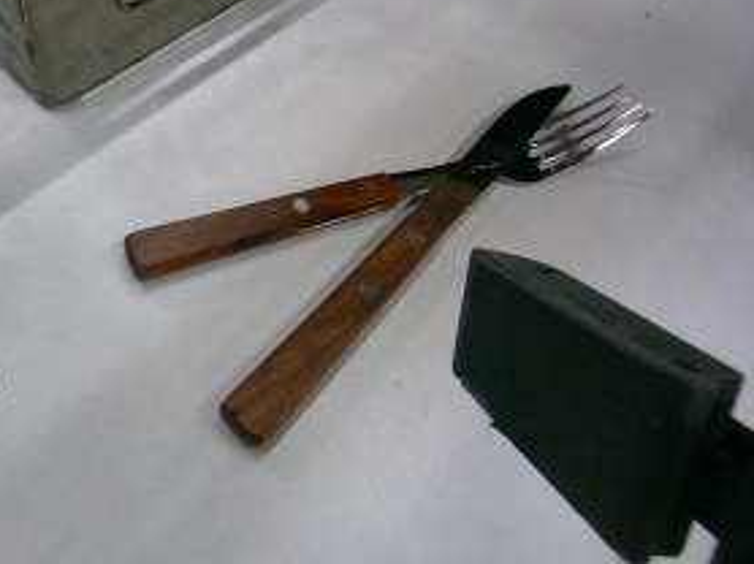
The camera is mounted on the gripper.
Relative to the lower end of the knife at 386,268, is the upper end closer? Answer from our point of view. No
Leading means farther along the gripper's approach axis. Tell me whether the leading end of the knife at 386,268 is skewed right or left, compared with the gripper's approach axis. Right
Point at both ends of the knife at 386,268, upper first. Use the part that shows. 556,80 and 236,431
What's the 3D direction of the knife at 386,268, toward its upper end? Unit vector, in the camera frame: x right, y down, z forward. x=0.53, y=-0.61, z=0.58
